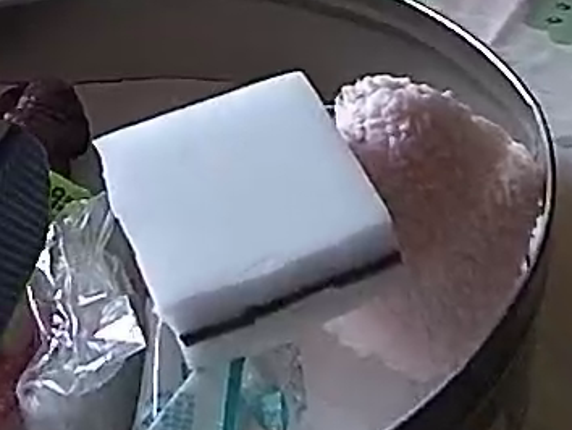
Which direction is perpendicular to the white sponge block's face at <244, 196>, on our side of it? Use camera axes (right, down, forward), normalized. [-0.22, -0.60, -0.77]
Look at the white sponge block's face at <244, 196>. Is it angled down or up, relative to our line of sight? up
